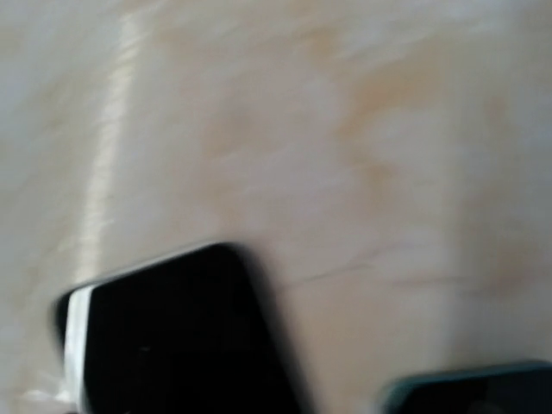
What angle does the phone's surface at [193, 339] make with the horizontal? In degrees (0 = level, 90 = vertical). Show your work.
Normal (right, down, forward): (0.03, -0.16, -0.99)
Up: (0.04, -0.16, -0.99)
Result: 1 deg
